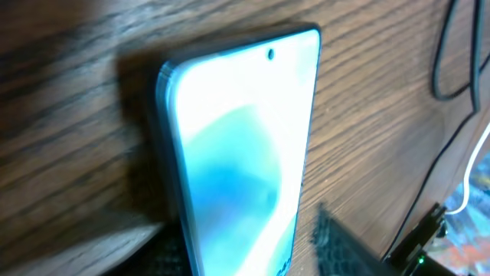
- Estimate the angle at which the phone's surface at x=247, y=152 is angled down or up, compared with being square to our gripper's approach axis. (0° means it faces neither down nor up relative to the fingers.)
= 4 deg down.
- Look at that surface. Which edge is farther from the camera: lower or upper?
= Lower.
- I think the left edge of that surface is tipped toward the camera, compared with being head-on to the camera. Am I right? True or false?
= True.
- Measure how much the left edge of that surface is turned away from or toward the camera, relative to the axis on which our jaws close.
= 42 deg toward.
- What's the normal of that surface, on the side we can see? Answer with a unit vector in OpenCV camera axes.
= [0.67, 0.38, -0.64]
